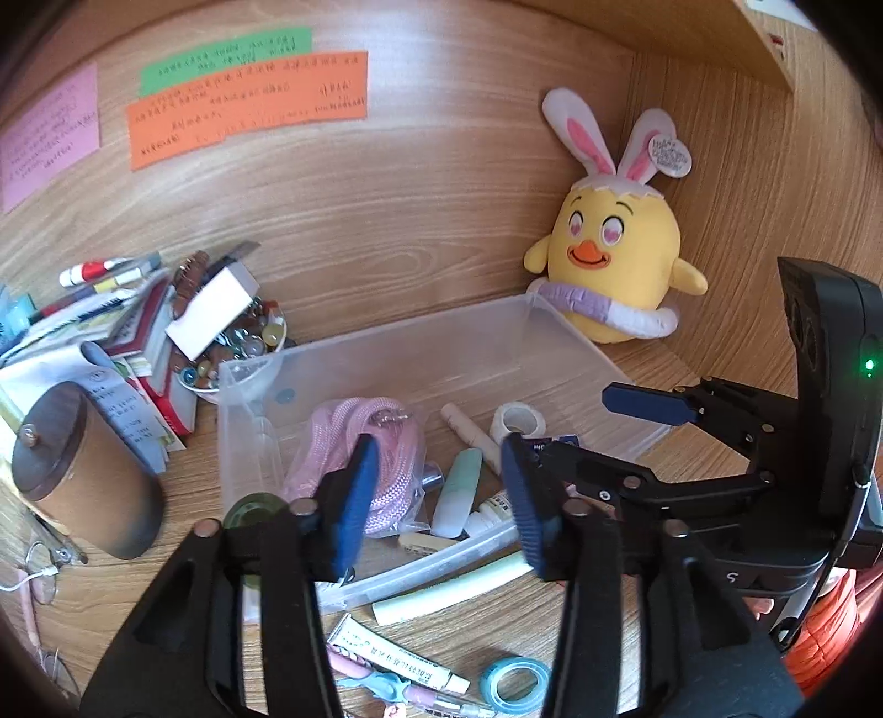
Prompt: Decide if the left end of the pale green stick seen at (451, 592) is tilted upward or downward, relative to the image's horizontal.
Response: Downward

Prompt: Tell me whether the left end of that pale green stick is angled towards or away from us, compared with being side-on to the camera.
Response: Towards us

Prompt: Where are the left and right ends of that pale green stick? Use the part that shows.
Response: (374, 616) and (526, 561)

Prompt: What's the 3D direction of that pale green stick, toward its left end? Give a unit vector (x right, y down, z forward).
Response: x=-0.93, y=0.21, z=-0.31

